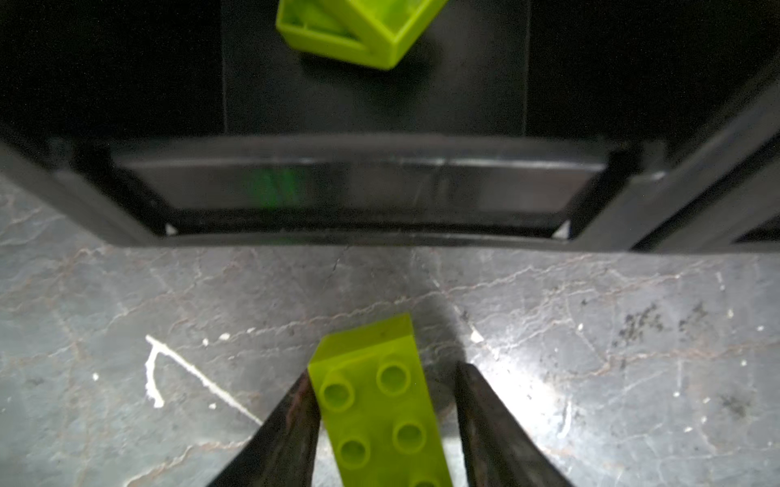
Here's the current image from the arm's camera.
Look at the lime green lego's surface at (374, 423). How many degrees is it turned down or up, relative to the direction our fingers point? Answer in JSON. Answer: {"direction": "up", "degrees": 29}
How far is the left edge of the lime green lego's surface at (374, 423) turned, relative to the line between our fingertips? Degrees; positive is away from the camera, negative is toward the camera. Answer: 3
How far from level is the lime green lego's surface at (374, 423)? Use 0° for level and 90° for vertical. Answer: 8°
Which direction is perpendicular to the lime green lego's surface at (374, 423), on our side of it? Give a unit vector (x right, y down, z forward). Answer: (-0.03, 0.01, -1.00)
